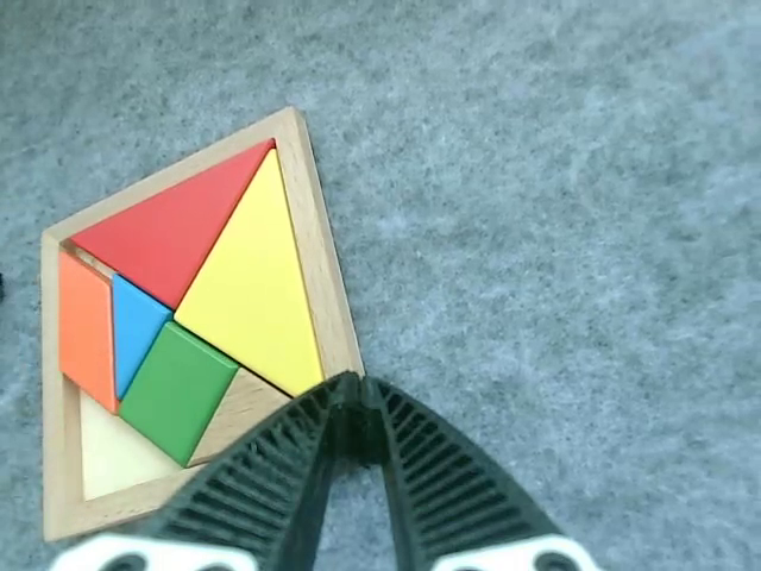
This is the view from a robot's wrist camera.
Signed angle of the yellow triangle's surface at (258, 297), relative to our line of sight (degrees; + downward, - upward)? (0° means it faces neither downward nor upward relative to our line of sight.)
-18

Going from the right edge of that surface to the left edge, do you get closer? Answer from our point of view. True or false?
false

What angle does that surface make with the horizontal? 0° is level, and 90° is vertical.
1°

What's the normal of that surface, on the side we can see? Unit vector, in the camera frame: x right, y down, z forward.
(-0.35, -0.28, -0.89)

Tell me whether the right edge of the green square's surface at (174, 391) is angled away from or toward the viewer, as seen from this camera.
toward the viewer

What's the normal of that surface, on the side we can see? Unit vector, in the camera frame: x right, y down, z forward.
(-0.39, -0.26, -0.88)

